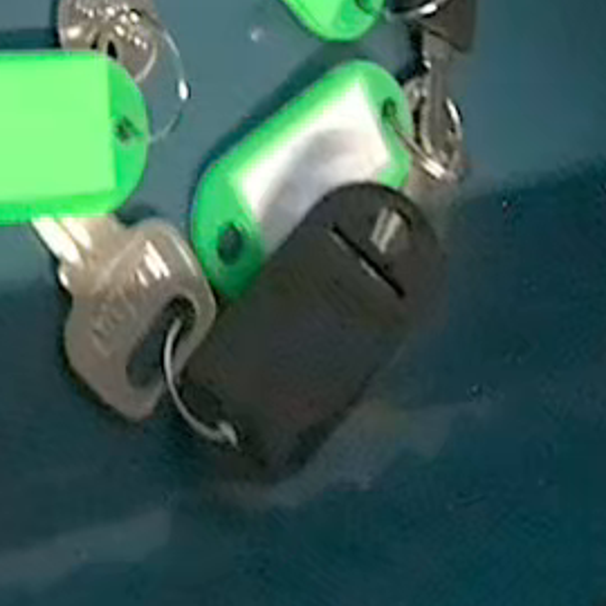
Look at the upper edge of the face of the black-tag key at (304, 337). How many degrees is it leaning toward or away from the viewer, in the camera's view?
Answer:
3 deg away
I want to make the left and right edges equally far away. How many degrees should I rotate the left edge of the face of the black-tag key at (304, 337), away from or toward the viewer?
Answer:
turn it 40 deg away from the viewer
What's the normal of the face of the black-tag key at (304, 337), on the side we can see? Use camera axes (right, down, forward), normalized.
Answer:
(0.64, -0.05, -0.77)
